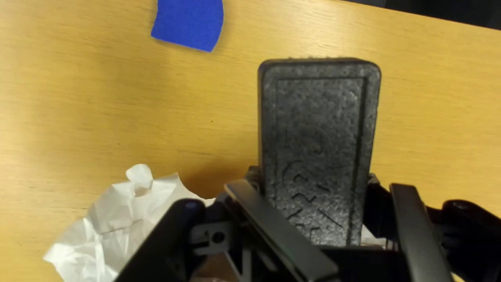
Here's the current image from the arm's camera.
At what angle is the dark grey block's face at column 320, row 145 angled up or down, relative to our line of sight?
19° down
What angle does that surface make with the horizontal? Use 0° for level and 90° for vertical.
11°
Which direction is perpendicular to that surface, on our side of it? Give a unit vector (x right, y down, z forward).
(-0.02, 0.31, -0.95)
